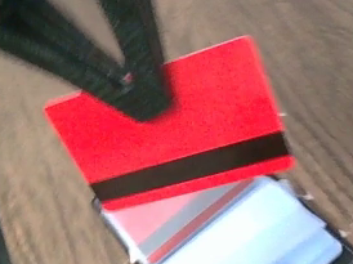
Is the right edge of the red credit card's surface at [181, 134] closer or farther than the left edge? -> Closer.
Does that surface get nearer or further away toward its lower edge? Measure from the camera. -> Further away.
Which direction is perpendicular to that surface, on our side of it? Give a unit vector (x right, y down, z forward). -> x=-0.18, y=0.49, z=-0.85
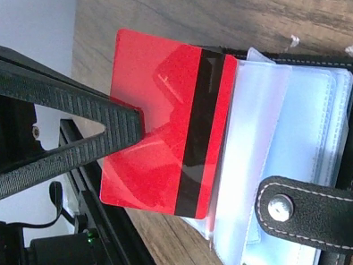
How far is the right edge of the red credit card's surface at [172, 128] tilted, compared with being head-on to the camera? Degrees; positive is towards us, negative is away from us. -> 7
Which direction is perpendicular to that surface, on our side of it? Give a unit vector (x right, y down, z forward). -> x=-0.11, y=0.20, z=-0.97
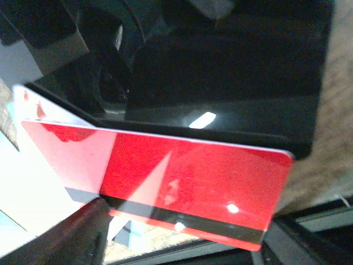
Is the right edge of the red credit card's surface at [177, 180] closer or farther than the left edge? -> Closer.
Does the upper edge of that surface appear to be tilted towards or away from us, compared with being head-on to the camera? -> Towards.
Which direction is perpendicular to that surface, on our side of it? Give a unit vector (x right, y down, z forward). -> x=-0.27, y=0.59, z=-0.76
